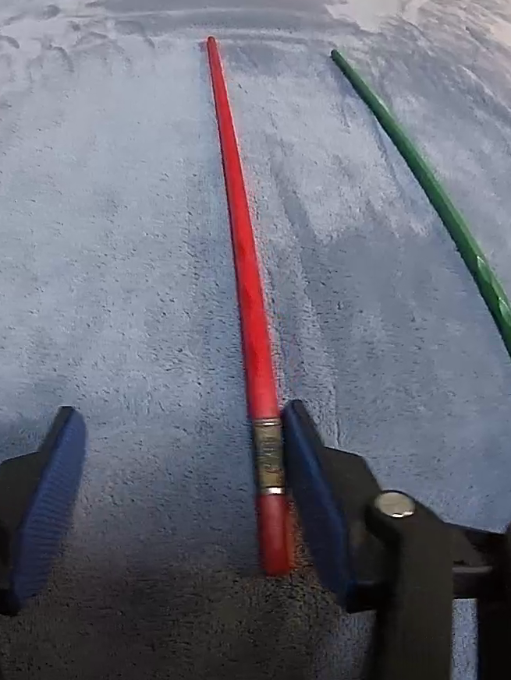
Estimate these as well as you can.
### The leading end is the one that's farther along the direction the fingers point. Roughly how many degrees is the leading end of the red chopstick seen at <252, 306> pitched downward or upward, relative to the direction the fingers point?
up by 42 degrees

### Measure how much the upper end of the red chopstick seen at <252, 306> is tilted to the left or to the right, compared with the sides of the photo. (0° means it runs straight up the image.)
left by 7 degrees

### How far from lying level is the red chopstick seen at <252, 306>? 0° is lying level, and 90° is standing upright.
0 degrees

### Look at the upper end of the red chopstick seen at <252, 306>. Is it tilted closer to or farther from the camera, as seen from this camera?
farther

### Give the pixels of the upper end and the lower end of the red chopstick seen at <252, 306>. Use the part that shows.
<209, 37> and <278, 576>

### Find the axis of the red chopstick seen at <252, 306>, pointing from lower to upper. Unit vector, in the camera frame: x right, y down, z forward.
[-0.11, -0.89, 0.44]

